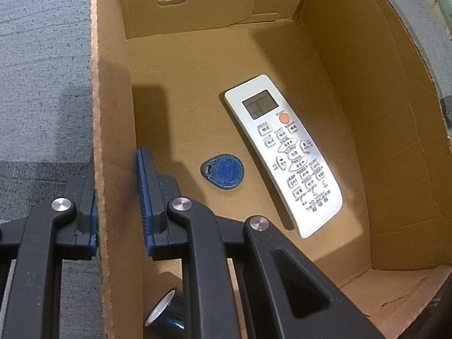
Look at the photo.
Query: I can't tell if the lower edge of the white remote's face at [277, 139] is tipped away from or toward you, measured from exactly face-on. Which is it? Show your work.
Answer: Normal (right, down, forward): [0.15, -0.27, -0.95]
Result: toward me
